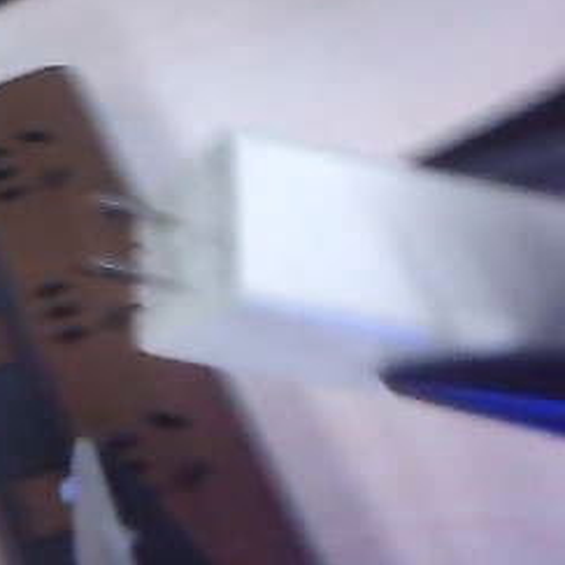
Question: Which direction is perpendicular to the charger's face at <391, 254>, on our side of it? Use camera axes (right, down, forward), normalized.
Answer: x=0.41, y=-0.27, z=-0.87

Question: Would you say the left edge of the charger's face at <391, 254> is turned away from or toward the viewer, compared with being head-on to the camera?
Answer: Toward.

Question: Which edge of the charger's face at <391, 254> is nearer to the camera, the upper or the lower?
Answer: Lower.

